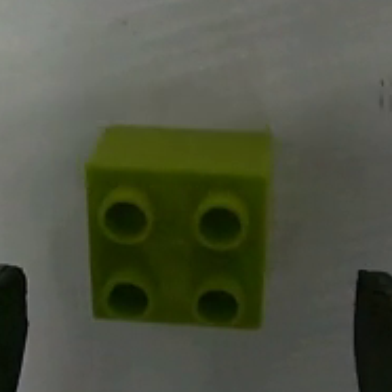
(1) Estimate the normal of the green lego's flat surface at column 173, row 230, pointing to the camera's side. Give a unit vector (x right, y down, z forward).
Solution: [-0.11, 0.41, -0.91]
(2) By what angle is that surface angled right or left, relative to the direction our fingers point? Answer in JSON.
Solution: {"direction": "left", "degrees": 5}
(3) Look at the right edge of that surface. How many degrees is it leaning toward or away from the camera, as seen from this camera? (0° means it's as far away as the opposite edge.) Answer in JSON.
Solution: {"direction": "toward", "degrees": 9}
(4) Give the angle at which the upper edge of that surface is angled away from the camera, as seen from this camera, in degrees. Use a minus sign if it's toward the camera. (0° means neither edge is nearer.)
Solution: -27
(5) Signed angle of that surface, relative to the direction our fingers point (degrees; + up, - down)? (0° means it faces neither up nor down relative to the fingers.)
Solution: 27
